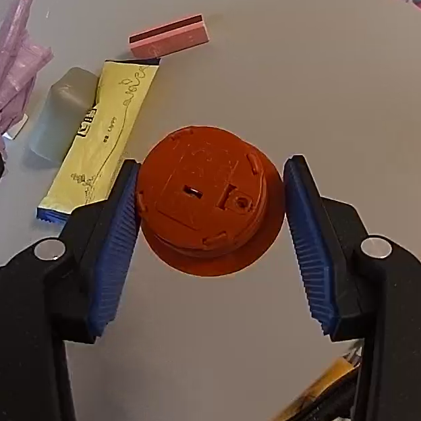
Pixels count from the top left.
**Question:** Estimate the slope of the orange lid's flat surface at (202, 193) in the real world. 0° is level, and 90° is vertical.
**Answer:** 13°

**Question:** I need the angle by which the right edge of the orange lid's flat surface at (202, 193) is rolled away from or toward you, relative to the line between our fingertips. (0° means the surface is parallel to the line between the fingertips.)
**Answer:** 7° toward me

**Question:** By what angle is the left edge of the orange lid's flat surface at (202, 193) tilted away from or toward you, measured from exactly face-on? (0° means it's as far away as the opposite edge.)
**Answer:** 8° away from me

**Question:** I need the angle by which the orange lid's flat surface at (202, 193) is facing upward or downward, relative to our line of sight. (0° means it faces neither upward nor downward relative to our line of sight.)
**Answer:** 15° upward

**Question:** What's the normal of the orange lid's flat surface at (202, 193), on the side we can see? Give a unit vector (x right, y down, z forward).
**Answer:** (-0.12, -0.21, -0.97)

